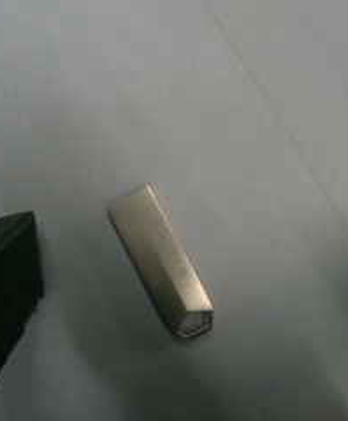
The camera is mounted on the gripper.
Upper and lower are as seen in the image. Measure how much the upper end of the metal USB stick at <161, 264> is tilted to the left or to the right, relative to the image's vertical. 27° left
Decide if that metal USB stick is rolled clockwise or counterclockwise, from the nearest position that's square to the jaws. CCW
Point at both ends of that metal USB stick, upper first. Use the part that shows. <126, 195> and <198, 336>
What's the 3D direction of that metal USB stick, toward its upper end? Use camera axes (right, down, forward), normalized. [-0.46, -0.87, 0.15]
